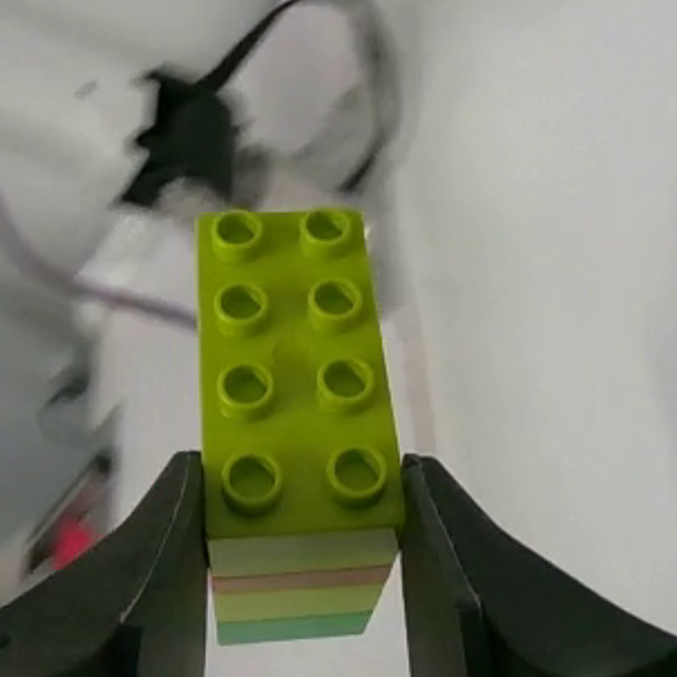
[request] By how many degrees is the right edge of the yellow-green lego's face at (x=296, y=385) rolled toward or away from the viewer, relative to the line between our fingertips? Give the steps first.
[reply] Normal (right, down, forward): [0.04, -0.59, -0.81]
Line between the fingertips: [1.00, -0.01, 0.02]
Result: Away by 2°
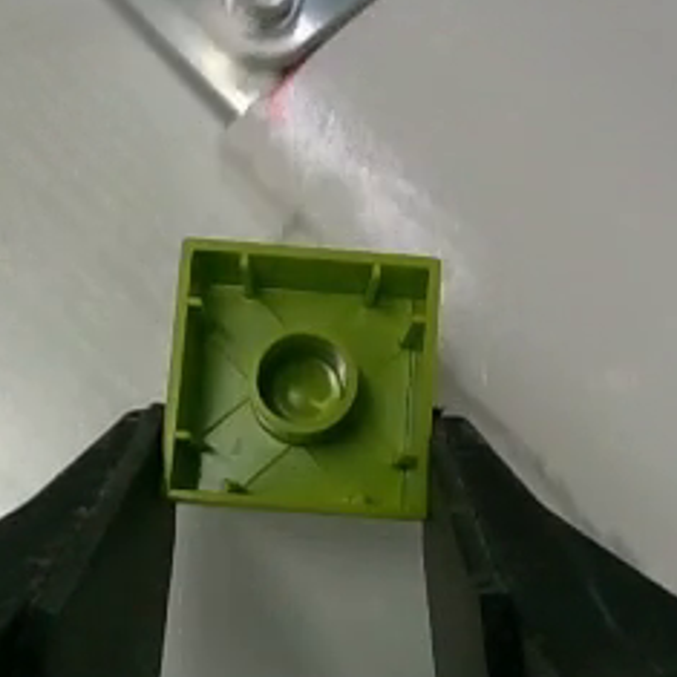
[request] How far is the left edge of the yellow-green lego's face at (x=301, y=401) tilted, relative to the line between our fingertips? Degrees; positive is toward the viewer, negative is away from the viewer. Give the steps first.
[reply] Normal (right, down, forward): [0.05, -0.18, -0.98]
Line between the fingertips: [1.00, -0.01, -0.01]
Result: 3
